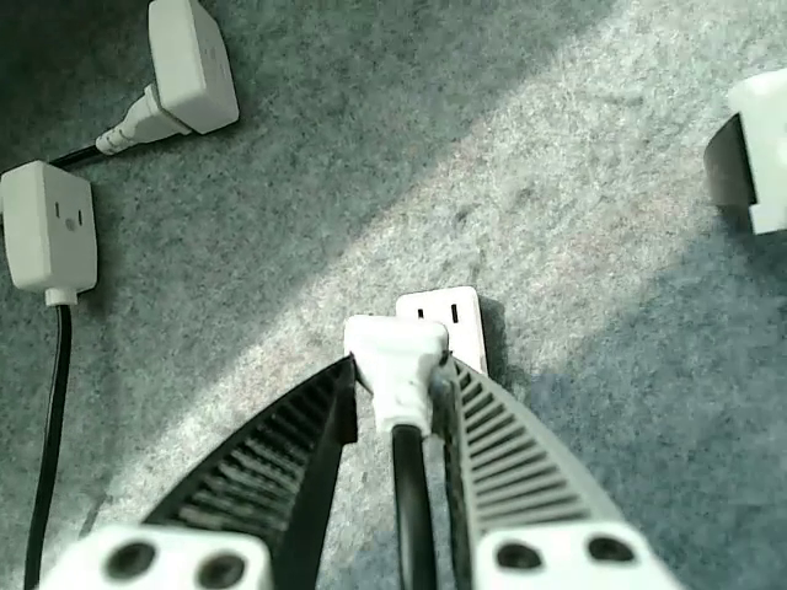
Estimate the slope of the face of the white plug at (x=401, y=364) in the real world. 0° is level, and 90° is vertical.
43 deg.

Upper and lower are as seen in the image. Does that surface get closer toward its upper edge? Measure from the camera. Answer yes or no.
No.

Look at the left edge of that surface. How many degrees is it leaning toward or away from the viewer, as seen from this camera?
3 deg away.

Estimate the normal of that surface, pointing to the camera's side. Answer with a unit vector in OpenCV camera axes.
(-0.04, -0.79, -0.61)

